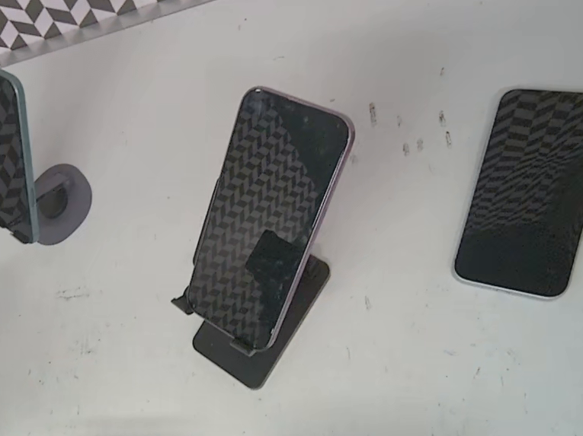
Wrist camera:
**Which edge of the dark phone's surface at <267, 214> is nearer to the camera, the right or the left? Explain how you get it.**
Normal (right, down, forward): x=-0.38, y=0.12, z=-0.92
Result: Right

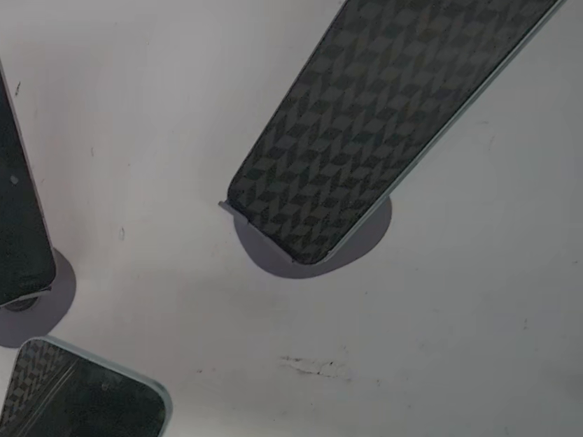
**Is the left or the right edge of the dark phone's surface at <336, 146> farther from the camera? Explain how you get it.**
Normal (right, down, forward): x=-0.34, y=0.25, z=-0.91
Result: Left

